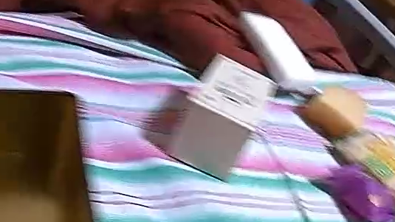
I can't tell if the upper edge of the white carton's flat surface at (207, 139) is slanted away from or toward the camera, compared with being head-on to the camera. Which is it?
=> Toward the camera.
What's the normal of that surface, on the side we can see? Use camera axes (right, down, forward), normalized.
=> (-0.24, 0.40, -0.88)
